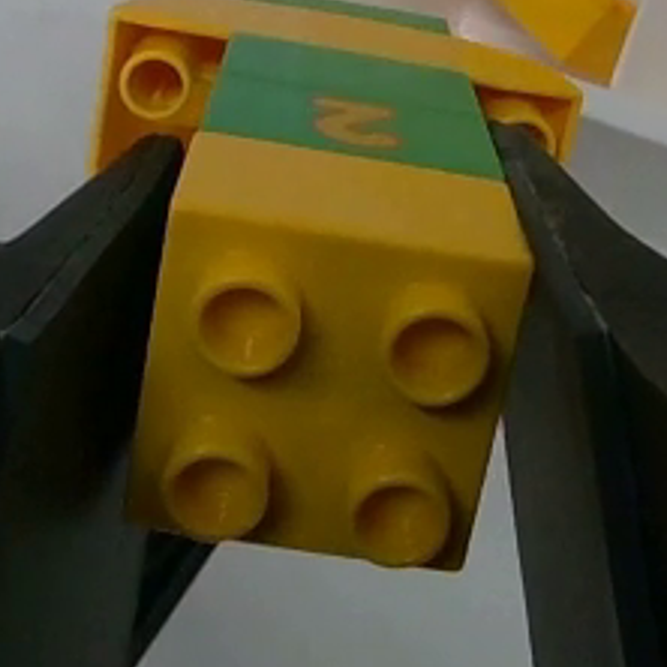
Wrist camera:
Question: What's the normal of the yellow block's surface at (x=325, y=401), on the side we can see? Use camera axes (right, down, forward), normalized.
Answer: x=-0.02, y=0.44, z=-0.90

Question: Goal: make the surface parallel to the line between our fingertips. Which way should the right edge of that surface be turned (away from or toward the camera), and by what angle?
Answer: turn it 1° toward the camera

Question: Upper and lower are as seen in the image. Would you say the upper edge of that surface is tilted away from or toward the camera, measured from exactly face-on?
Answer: toward

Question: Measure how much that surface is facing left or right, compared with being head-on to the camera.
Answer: 2° left

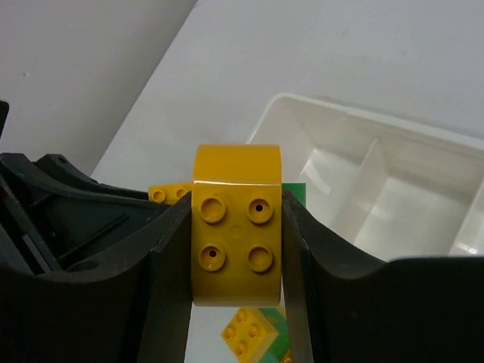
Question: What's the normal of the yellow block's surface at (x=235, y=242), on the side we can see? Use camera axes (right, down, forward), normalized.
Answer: x=-0.05, y=0.01, z=-1.00

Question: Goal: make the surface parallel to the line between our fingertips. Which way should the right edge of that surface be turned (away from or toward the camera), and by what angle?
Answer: turn it 1° away from the camera

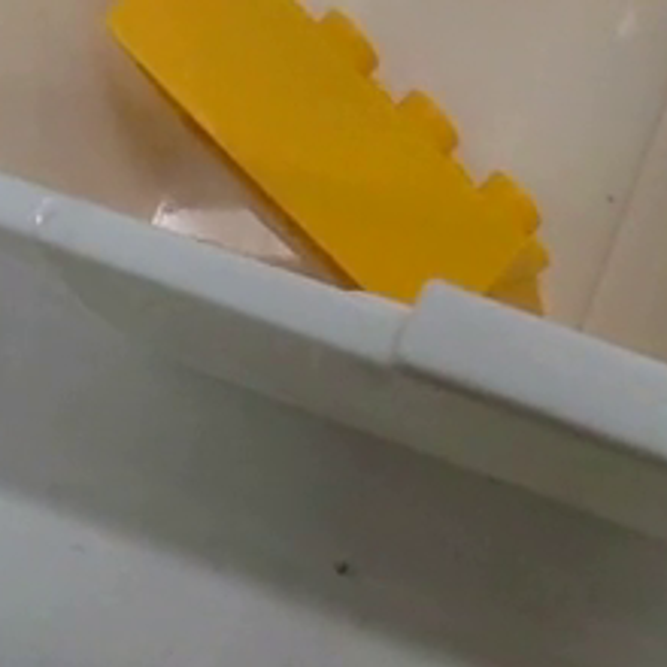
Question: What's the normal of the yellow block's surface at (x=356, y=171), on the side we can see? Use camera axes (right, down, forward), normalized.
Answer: x=-0.18, y=-0.28, z=-0.94

